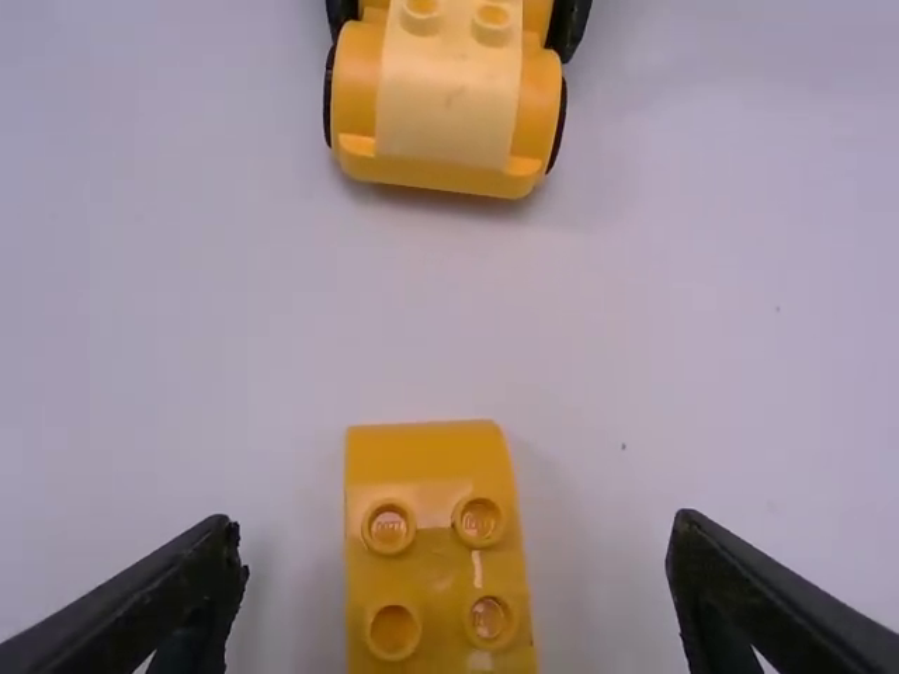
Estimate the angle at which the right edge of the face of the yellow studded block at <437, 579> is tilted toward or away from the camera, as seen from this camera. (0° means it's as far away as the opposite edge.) away from the camera by 5 deg
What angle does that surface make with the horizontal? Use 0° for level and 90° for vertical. 1 deg
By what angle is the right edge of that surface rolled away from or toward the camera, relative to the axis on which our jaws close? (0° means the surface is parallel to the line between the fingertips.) away from the camera by 7 deg
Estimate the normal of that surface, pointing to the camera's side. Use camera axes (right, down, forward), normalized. [0.10, -0.40, -0.91]
